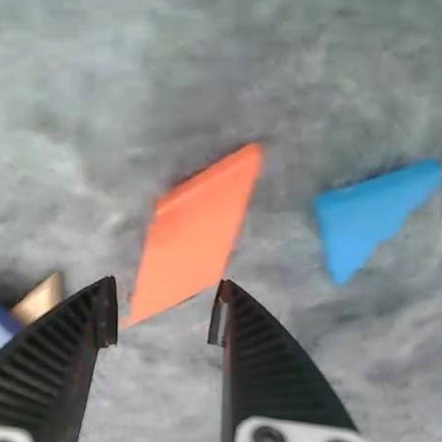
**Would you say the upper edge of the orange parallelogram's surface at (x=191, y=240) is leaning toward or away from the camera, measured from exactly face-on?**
toward

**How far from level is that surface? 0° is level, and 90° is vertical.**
3°

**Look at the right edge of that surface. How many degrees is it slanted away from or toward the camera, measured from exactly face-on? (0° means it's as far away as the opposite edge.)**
5° away

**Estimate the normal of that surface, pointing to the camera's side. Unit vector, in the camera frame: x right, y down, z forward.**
(0.12, 0.59, -0.80)

